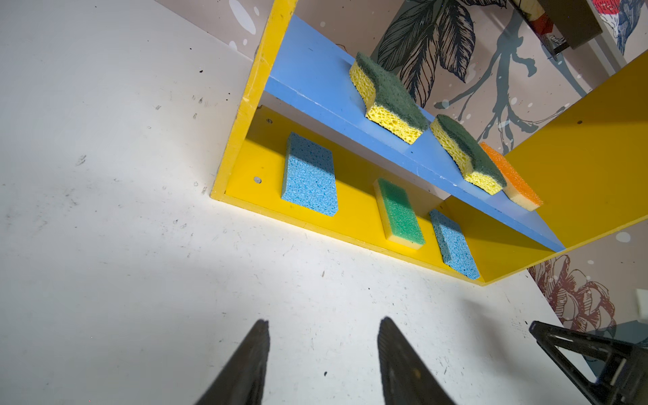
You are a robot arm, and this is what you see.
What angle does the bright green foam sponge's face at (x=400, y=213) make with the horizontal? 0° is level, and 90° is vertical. 2°
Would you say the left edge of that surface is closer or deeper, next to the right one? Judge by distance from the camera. closer
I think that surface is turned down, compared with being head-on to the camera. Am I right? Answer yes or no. no
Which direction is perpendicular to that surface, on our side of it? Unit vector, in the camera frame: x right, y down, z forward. [0.49, -0.59, -0.64]
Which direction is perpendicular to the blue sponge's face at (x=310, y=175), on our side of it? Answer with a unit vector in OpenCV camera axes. [0.51, -0.57, -0.64]
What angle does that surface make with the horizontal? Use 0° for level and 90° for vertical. 1°
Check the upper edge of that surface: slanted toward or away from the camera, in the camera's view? away
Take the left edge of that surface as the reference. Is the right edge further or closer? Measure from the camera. further
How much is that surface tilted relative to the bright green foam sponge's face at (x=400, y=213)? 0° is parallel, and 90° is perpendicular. 2°
